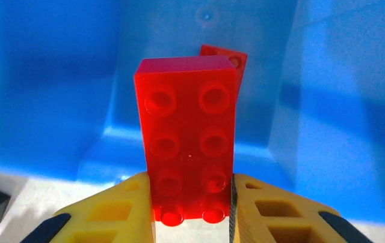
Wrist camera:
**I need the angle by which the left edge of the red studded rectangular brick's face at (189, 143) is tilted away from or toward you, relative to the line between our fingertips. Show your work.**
Normal (right, down, forward): x=0.05, y=0.44, z=-0.89
Line between the fingertips: x=1.00, y=-0.01, z=0.00
Result: toward me by 3°

